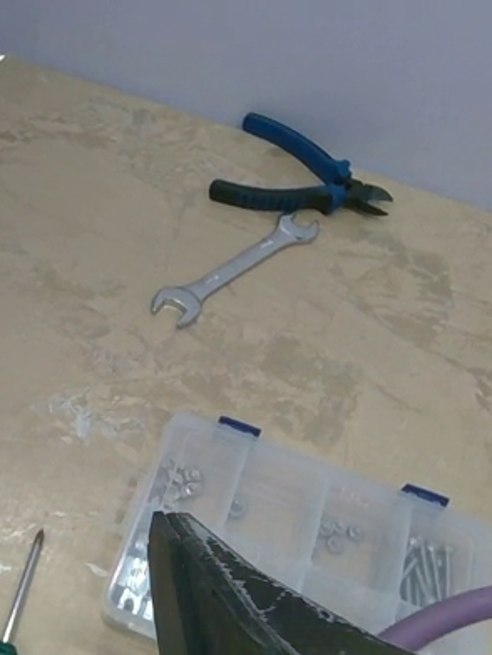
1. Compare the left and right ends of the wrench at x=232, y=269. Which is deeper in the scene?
Right
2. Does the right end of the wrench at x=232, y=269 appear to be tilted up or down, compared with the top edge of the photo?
Up
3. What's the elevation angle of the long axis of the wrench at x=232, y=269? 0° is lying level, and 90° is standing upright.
0°
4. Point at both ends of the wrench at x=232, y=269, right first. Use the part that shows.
x=313, y=215 and x=157, y=319
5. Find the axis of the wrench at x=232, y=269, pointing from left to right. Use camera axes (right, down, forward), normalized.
[0.65, -0.48, 0.59]
